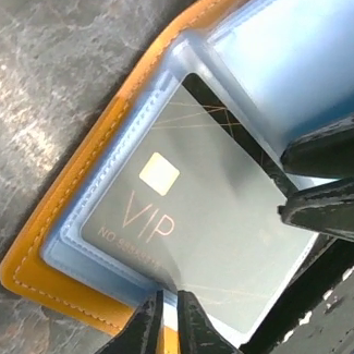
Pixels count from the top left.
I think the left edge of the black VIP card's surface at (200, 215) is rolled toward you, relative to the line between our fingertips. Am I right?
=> yes
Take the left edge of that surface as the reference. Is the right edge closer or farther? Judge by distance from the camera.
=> farther
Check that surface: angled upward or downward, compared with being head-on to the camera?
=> downward
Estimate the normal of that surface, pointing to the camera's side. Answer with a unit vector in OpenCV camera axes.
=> [0.52, 0.22, -0.83]
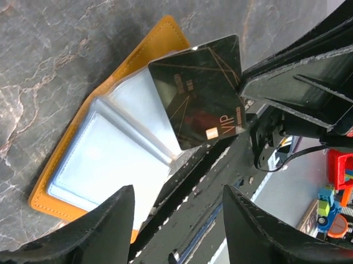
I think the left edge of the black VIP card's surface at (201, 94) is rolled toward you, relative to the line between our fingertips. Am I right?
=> yes
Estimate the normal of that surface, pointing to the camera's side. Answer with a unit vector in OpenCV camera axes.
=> [0.15, 0.63, -0.76]
